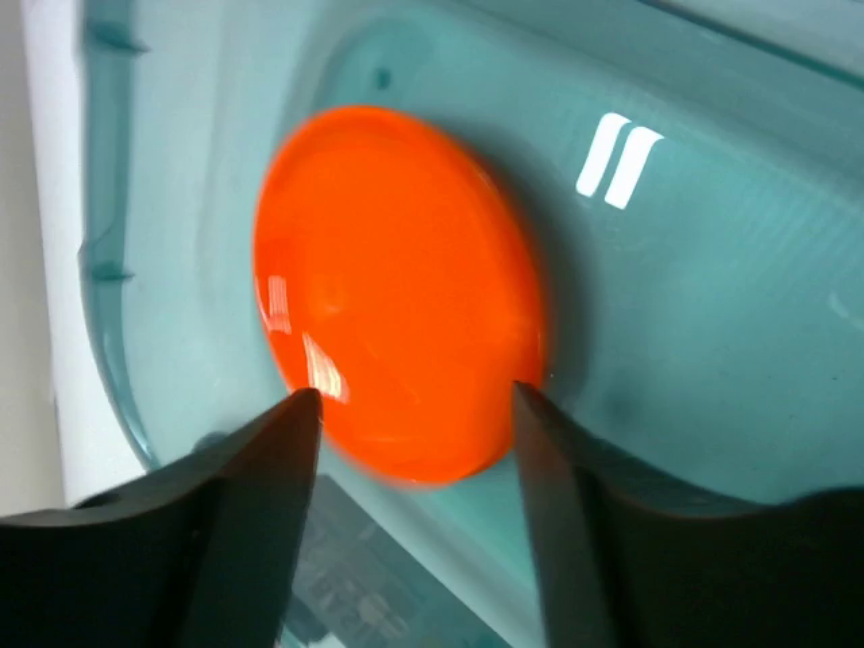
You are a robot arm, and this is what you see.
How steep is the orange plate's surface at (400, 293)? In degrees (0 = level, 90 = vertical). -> 2°
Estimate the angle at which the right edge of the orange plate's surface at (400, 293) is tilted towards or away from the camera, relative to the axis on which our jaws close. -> Towards by 35°
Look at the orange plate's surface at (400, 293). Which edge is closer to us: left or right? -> Right
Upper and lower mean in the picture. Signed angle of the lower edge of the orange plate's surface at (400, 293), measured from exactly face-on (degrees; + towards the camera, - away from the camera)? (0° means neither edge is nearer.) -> -15
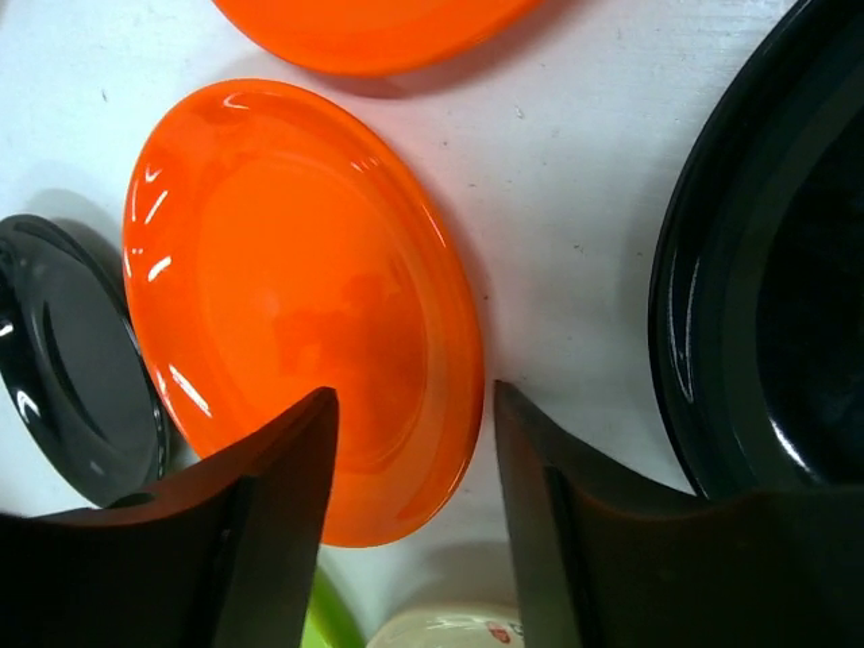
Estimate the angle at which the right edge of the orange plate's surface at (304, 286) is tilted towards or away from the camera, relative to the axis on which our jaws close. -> Towards by 30°
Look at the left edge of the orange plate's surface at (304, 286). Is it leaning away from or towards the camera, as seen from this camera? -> Away
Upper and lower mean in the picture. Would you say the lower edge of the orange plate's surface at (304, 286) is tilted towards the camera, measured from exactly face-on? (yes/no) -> No
